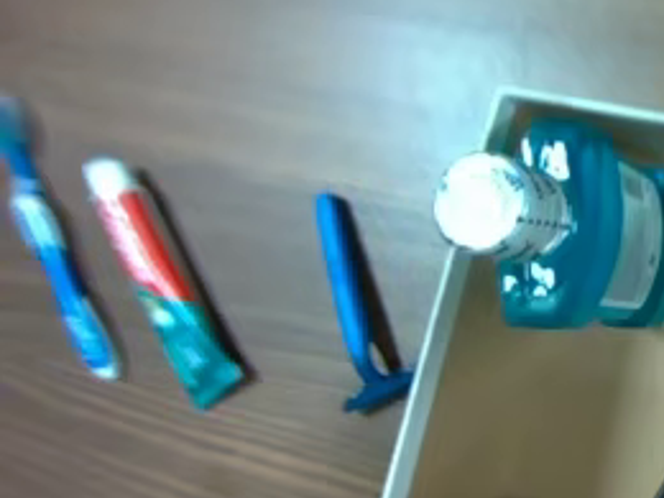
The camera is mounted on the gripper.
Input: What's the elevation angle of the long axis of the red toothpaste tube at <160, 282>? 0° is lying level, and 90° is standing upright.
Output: 5°
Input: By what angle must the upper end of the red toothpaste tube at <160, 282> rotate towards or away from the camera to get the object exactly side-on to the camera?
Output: turn it 21° towards the camera
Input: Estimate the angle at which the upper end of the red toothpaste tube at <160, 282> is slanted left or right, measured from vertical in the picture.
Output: 27° left
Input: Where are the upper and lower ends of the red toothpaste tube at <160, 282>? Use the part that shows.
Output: <97, 158> and <219, 401>
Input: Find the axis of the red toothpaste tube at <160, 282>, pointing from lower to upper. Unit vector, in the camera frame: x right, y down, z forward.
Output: (-0.42, -0.85, 0.32)
